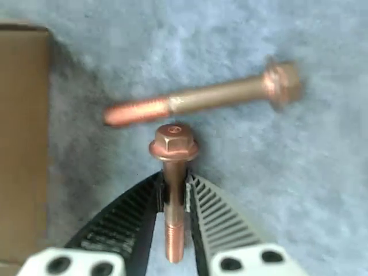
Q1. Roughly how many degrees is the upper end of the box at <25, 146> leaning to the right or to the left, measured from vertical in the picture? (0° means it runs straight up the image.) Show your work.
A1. Ends: upper <25, 23>; lower <27, 272>
Result: 0 degrees

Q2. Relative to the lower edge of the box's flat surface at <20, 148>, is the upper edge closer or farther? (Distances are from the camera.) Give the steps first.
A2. Normal (right, down, forward): x=0.98, y=0.18, z=0.07
Result: Closer

